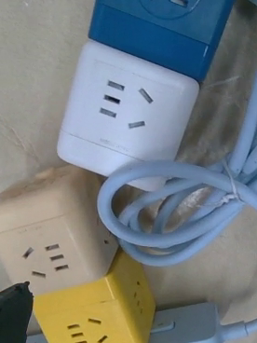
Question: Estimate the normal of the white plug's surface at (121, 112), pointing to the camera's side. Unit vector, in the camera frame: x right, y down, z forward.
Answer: x=-0.19, y=0.19, z=-0.96

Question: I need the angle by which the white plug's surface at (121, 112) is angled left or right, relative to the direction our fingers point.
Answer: left by 6 deg

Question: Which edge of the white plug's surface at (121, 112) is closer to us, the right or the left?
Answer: the right edge

